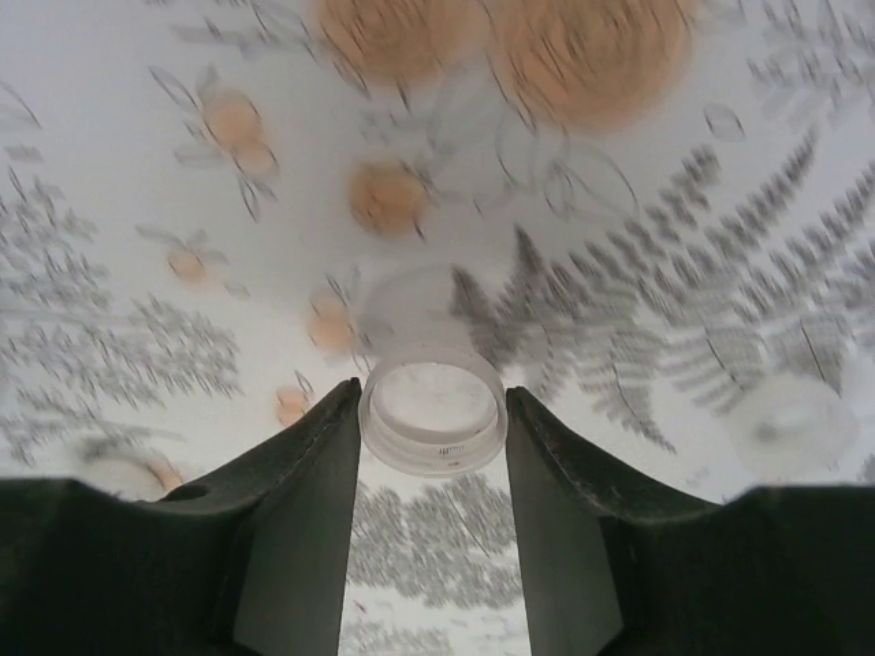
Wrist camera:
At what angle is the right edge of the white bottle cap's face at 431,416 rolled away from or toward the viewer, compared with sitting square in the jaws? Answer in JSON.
{"direction": "none", "degrees": 0}

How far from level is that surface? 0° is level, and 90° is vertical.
51 deg.

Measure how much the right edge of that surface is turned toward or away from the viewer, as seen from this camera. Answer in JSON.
{"direction": "toward", "degrees": 1}

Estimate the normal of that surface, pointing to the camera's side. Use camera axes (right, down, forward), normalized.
x=-0.01, y=-0.28, z=-0.96

